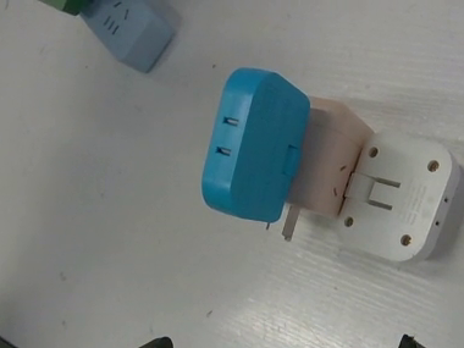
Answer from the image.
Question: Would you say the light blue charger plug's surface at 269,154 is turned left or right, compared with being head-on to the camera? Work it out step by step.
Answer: Normal (right, down, forward): x=0.77, y=0.18, z=-0.62
Result: right

